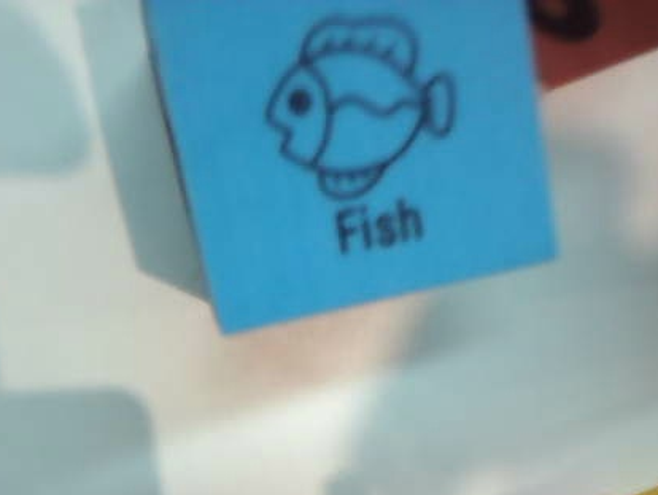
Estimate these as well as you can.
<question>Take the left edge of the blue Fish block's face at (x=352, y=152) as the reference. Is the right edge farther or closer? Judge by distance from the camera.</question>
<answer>farther</answer>
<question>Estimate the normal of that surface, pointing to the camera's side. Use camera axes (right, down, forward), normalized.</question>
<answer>x=0.18, y=-0.01, z=-0.98</answer>
